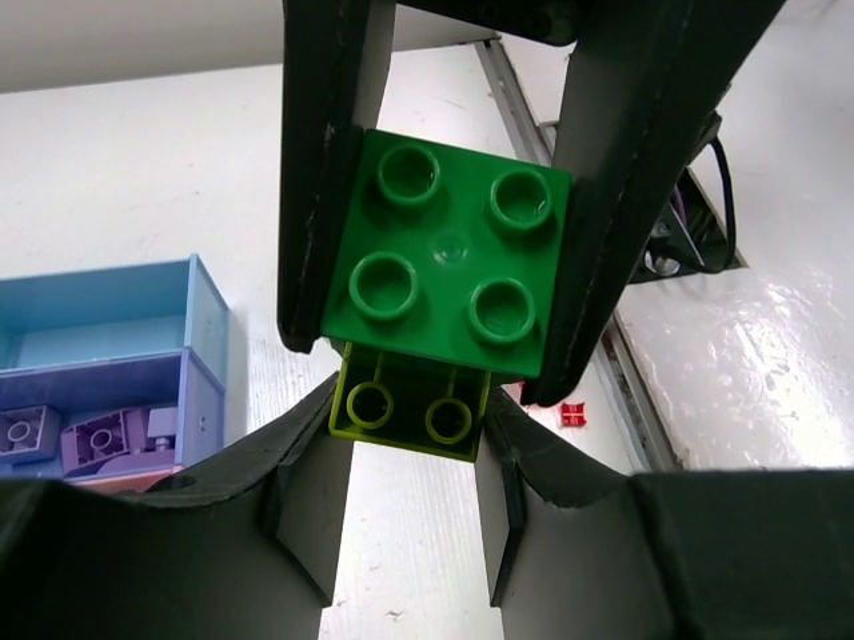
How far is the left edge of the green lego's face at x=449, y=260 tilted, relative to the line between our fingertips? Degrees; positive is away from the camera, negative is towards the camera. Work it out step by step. Normal (right, down, forward): [0.02, -0.04, -1.00]
Line between the fingertips: [1.00, -0.01, -0.01]
Result: -2
